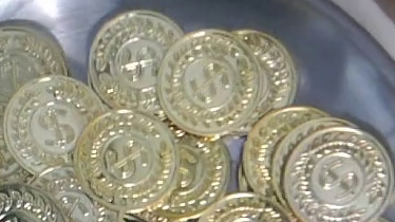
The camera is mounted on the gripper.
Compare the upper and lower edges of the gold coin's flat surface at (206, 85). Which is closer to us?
lower
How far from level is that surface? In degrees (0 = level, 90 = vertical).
3°
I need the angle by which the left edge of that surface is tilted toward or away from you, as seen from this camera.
toward by 6°
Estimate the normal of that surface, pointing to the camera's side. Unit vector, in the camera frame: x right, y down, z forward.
(0.09, -0.23, -0.97)
